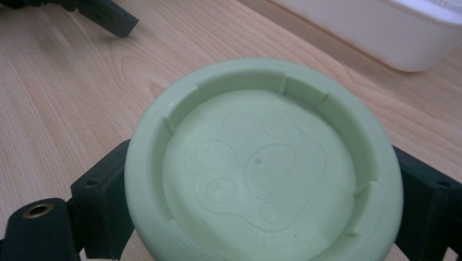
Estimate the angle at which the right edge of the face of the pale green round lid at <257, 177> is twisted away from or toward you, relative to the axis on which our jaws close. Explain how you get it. Normal (right, down, forward): [-0.01, -0.47, -0.88]
Line between the fingertips: [1.00, 0.01, 0.01]
Result: Toward by 1 degree.
